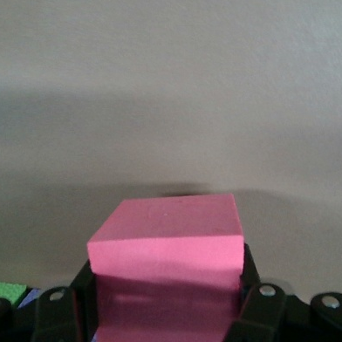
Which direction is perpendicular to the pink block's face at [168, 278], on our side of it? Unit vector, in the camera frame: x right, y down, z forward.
(-0.13, 0.21, -0.97)
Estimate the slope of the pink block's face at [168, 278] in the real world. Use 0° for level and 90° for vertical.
3 degrees.
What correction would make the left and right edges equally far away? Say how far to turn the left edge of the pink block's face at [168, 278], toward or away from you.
Turn it toward me by 8 degrees.
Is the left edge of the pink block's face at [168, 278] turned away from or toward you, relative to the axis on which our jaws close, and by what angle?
Away by 4 degrees.
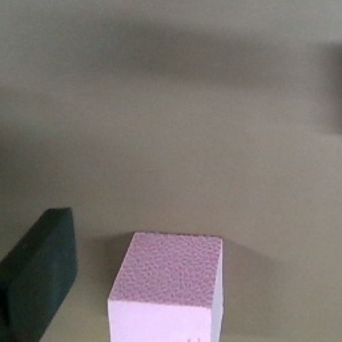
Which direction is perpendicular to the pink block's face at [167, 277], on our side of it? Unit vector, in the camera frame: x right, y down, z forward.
(-0.03, -0.85, -0.53)
